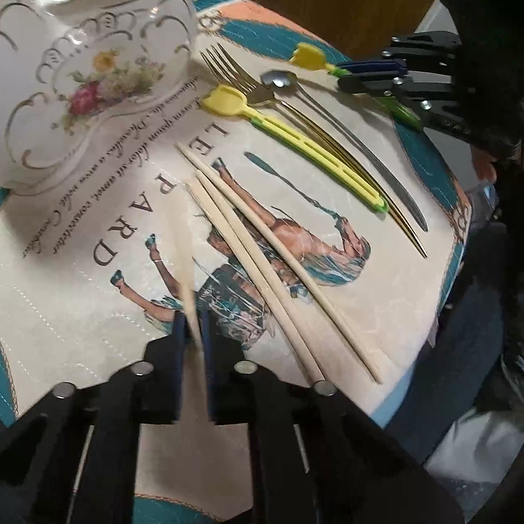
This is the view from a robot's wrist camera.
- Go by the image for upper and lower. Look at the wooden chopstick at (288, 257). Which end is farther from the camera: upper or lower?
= lower
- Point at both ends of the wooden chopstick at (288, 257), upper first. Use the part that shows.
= (176, 142) and (381, 383)
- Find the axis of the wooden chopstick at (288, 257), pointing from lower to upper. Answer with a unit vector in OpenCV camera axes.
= [-0.67, -0.74, -0.07]
